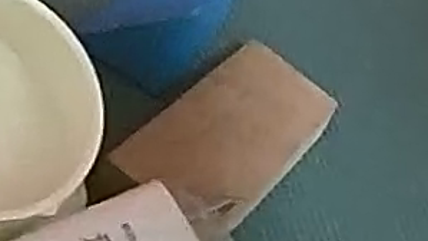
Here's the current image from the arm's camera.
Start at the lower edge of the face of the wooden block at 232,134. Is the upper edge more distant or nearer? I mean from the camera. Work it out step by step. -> Normal (right, down, forward): x=0.34, y=-0.62, z=-0.70
Result: More distant
